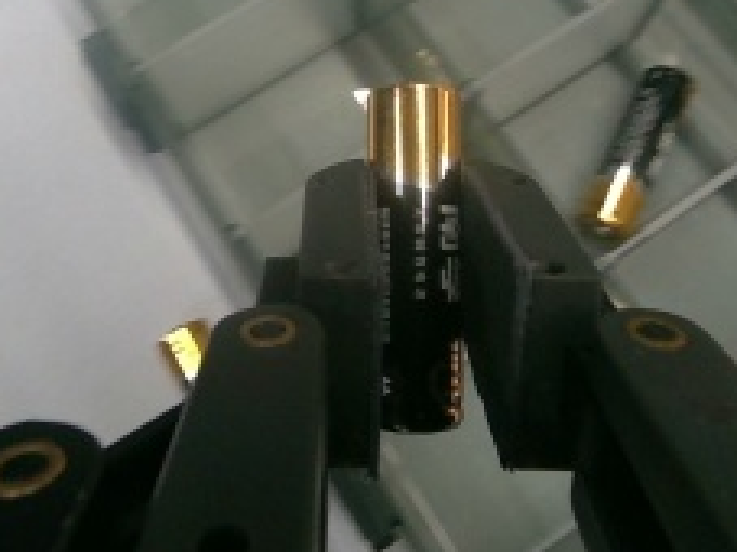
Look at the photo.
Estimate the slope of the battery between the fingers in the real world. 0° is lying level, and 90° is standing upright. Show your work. Ends: lower 423,430; upper 413,85
Axis, upper to lower (right, down, forward): x=0.01, y=1.00, z=-0.09
Up: x=-0.03, y=-0.17, z=-0.98
Result: 5°
